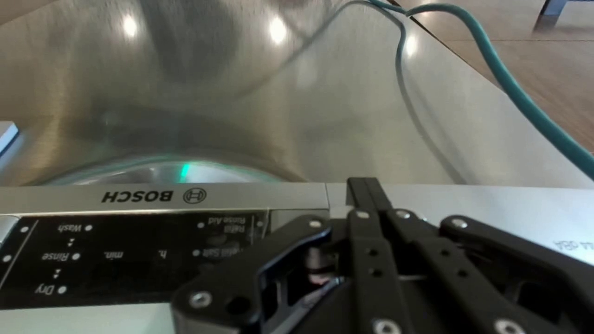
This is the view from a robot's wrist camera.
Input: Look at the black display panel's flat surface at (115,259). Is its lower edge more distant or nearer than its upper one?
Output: Nearer
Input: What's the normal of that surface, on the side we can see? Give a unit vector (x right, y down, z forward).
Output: [0.05, -0.70, -0.72]
